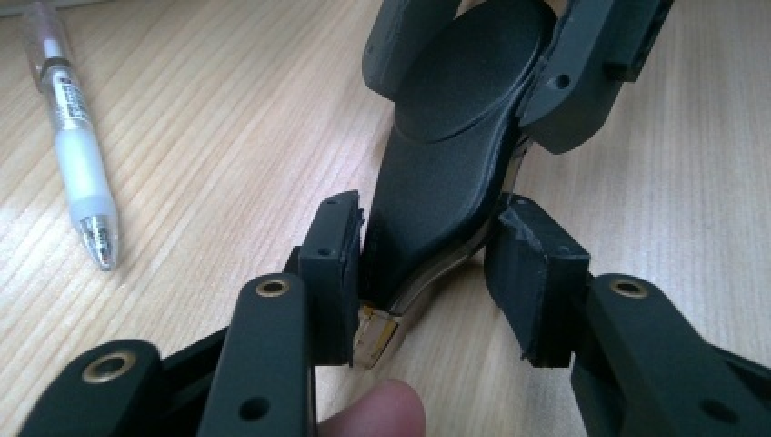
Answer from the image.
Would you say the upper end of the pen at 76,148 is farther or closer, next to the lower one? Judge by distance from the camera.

Farther

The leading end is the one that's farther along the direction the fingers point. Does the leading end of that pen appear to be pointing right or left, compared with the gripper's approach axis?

Left

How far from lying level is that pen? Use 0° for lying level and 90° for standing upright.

1 deg

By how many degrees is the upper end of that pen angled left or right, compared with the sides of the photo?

16 deg left

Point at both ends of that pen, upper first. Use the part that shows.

32,2 and 111,270

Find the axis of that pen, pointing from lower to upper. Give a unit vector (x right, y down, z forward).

x=-0.53, y=-0.74, z=0.42

